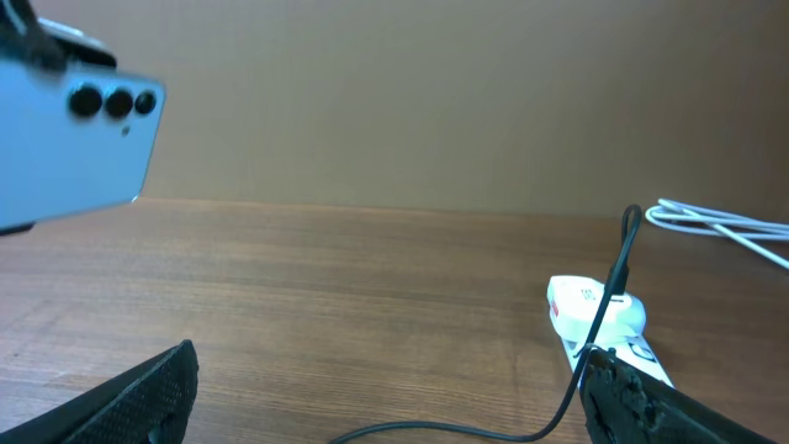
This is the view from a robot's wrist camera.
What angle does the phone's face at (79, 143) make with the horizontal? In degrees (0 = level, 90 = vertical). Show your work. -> Normal (right, down, forward): x=0.87, y=0.47, z=-0.18
Up: x=0.00, y=-0.90, z=-0.43
Result: 70 deg
